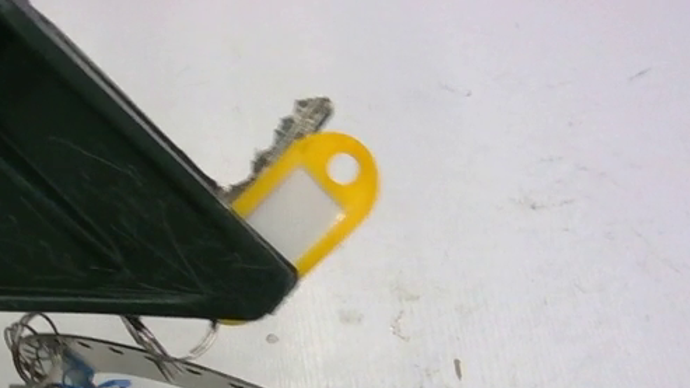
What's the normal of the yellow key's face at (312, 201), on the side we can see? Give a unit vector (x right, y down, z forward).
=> x=0.20, y=-0.09, z=-0.98
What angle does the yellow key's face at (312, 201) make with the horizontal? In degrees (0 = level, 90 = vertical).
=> 28°
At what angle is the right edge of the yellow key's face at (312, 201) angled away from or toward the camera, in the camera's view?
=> away from the camera by 9°
